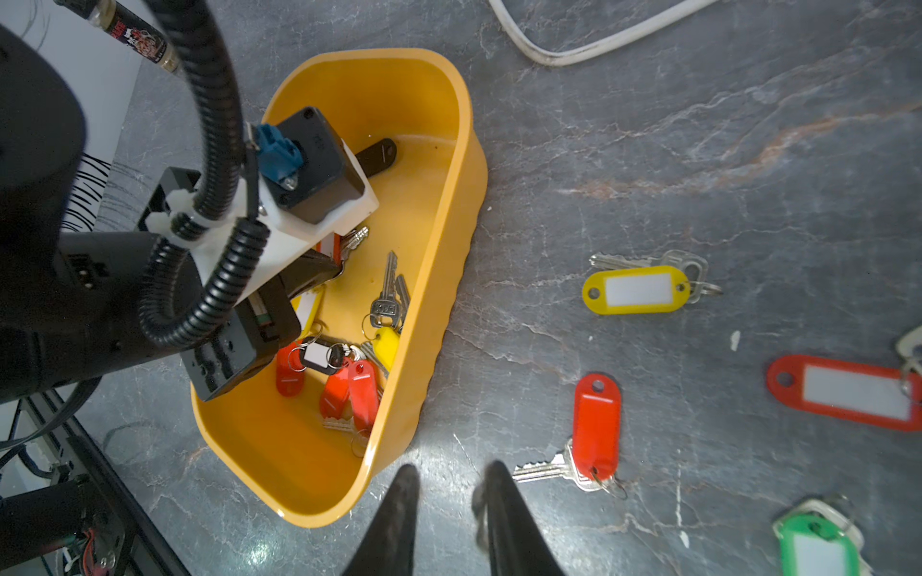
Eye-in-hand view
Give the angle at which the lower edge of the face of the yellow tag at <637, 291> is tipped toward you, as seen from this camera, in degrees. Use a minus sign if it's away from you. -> 7
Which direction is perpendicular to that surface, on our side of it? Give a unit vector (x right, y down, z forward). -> x=-0.43, y=-0.13, z=-0.89
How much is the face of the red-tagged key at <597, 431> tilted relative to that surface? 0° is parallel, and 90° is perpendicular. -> 3 degrees
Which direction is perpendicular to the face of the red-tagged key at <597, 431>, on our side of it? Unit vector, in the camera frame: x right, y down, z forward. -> x=-0.40, y=-0.17, z=-0.90
